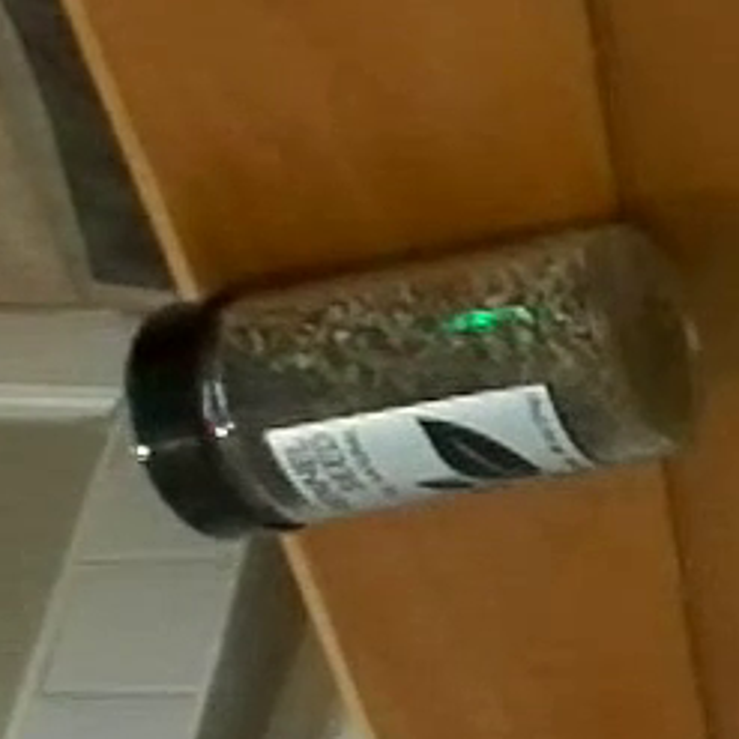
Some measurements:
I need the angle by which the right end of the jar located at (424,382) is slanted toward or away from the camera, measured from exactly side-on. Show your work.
Ends: right (687,319); left (136,451)
Axis, left to right (right, down, forward): x=0.88, y=-0.25, z=-0.40
Result: Toward by 23°

